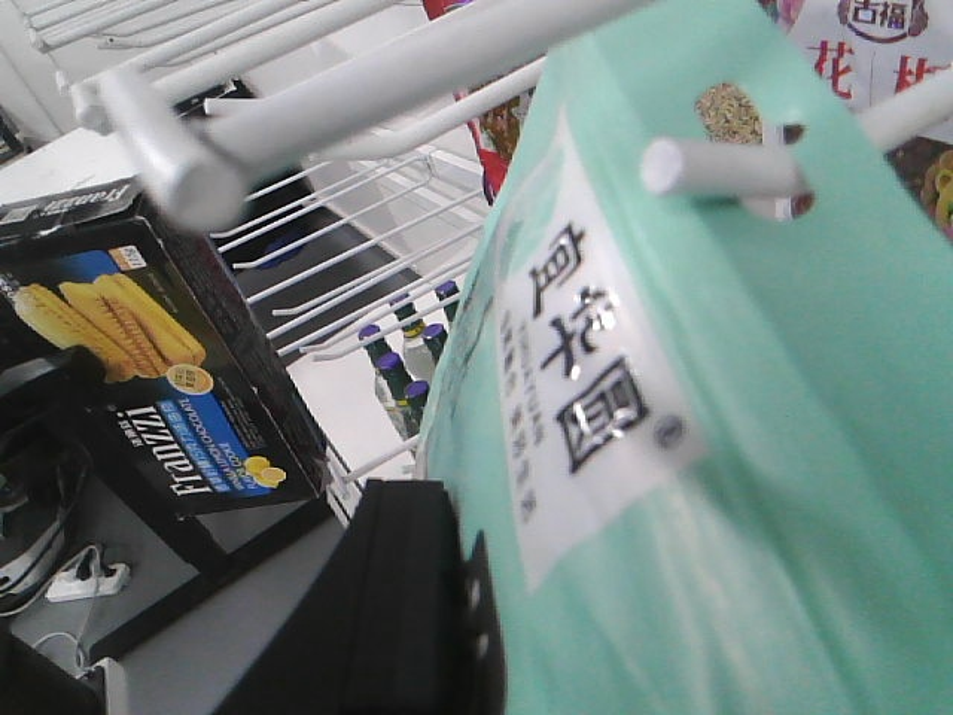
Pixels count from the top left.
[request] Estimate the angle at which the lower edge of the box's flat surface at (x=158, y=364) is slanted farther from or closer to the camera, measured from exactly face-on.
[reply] Farther from the camera by 44 degrees
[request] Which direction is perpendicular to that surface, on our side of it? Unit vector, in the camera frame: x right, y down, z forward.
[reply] x=-0.02, y=0.66, z=-0.75
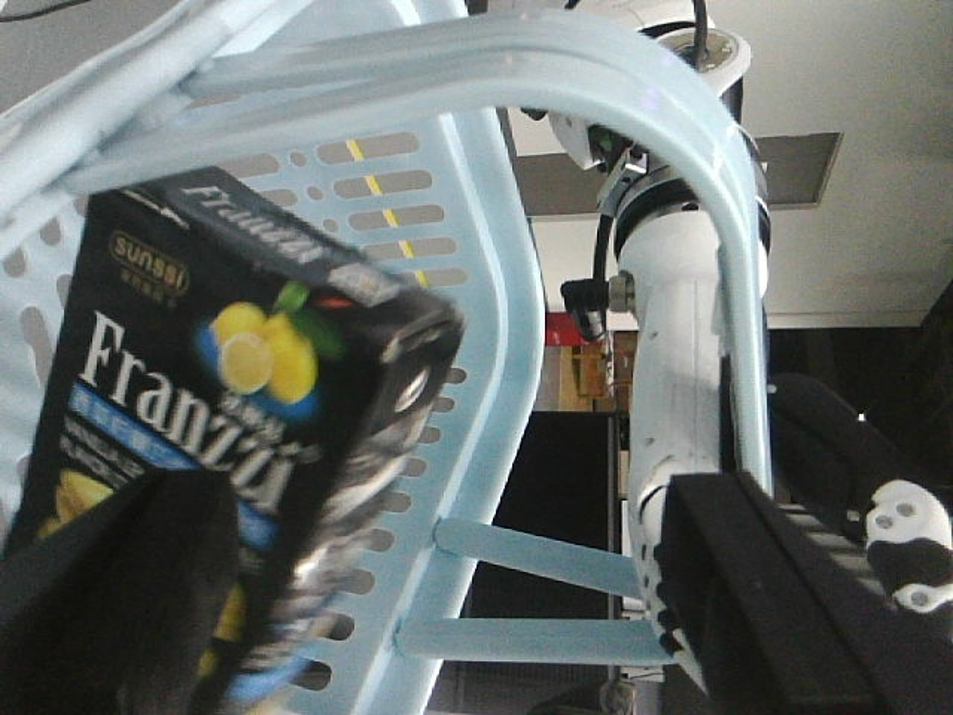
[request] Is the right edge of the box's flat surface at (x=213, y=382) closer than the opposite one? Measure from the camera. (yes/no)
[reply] Yes
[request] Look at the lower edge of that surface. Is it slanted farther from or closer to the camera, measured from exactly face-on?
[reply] Farther from the camera
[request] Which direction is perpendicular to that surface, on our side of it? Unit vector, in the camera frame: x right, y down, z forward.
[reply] x=-0.40, y=0.22, z=-0.89
